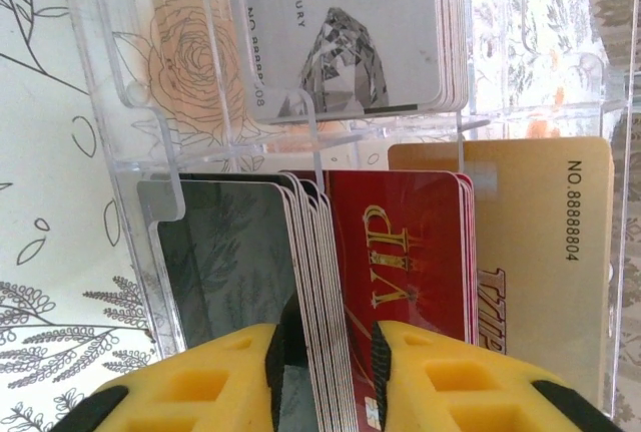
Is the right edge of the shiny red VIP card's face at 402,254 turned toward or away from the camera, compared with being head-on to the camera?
toward
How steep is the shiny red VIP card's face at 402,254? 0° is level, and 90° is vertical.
78°
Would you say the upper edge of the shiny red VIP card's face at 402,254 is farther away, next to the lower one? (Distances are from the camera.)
no
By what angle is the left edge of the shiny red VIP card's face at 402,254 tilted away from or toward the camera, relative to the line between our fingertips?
35° away
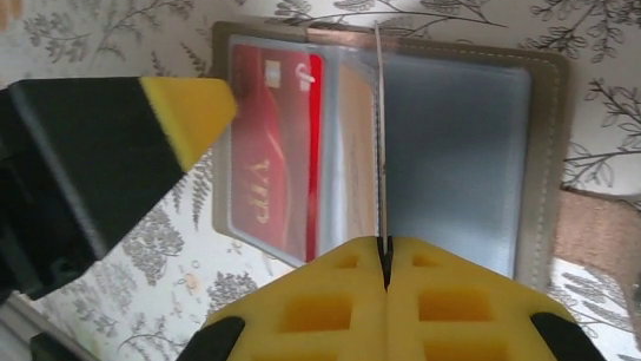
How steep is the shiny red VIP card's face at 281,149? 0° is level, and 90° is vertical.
2°
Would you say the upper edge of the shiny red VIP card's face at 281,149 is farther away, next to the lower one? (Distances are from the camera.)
no
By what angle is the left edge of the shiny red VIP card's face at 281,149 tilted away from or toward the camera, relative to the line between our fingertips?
36° away
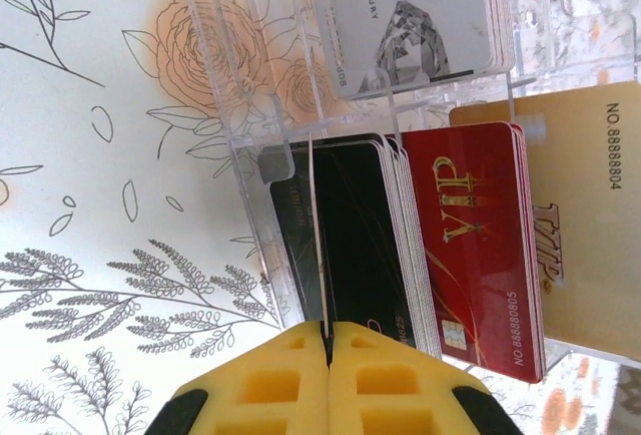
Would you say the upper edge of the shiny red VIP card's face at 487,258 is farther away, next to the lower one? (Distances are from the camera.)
no
